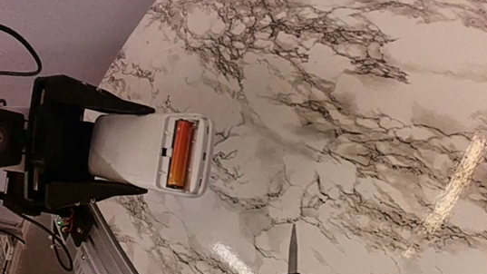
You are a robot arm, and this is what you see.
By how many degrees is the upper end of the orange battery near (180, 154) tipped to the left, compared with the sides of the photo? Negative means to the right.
-9
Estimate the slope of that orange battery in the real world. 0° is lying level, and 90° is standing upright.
8°
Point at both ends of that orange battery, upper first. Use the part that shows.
(186, 120) and (175, 188)
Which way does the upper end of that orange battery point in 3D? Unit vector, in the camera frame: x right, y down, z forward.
(0.15, -0.98, 0.13)
